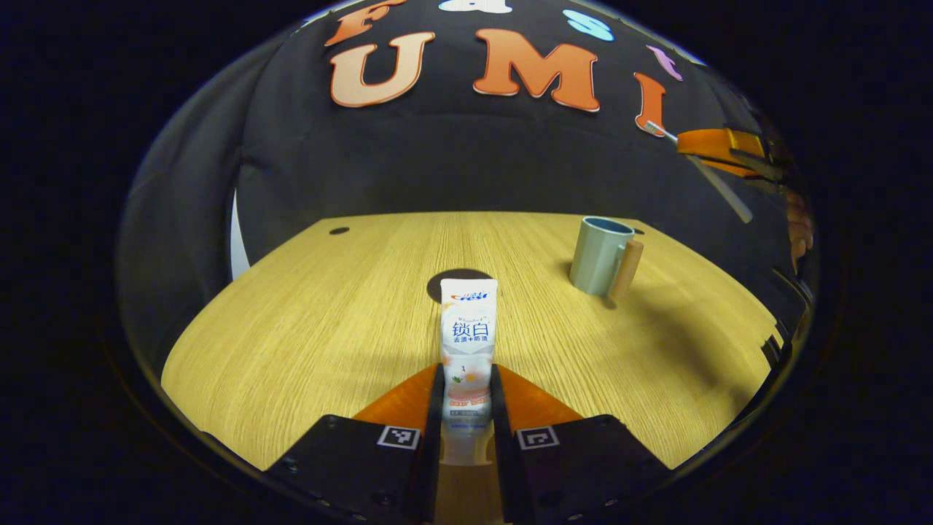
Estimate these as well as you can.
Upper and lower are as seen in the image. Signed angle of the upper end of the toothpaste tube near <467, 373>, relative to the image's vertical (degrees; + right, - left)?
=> 1
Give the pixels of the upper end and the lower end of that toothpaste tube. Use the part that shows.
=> <469, 279> and <465, 465>
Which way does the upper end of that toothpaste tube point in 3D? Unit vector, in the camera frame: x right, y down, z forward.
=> [0.02, -0.86, 0.51]
